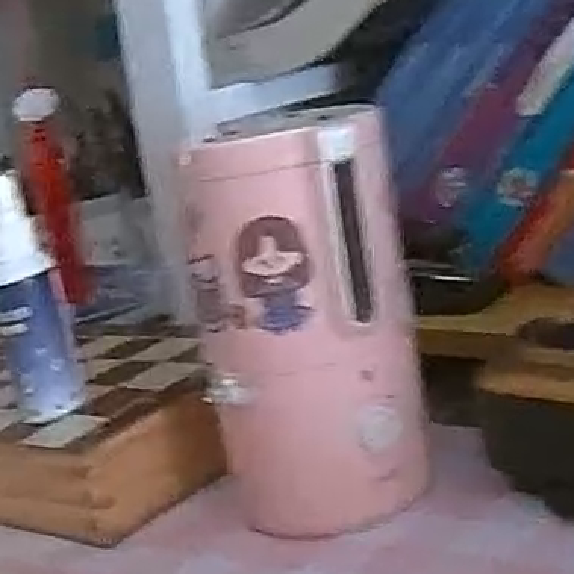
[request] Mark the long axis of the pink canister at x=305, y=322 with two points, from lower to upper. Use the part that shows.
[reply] x=345, y=530 and x=271, y=114
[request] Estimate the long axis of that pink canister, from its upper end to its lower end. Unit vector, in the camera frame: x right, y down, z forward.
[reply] (0.19, 0.96, 0.22)
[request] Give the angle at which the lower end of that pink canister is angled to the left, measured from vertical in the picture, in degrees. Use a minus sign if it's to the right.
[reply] -10
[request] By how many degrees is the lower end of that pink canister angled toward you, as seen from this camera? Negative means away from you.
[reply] -15
